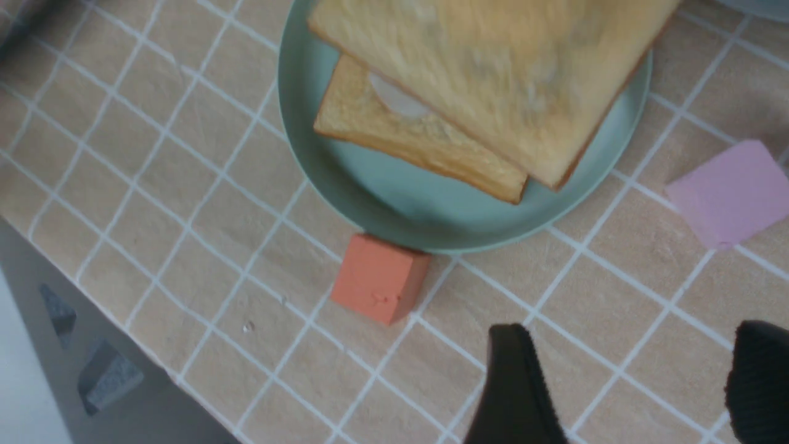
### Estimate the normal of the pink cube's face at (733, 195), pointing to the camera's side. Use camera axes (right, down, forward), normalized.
(-0.30, -0.05, -0.95)

